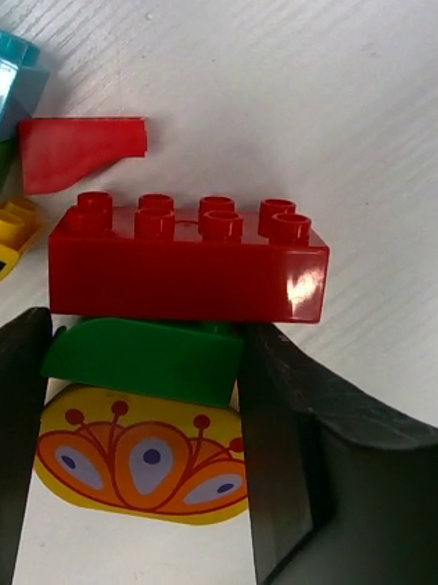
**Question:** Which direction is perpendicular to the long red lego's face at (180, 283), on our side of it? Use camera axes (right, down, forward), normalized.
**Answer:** x=0.12, y=0.33, z=-0.94

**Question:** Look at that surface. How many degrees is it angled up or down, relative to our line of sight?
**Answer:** 18 deg down.

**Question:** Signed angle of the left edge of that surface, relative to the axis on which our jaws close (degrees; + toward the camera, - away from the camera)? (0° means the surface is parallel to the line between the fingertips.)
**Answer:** 1

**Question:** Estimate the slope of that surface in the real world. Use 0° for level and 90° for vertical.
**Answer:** 2 deg.

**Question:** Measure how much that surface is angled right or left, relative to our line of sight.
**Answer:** 3 deg right.

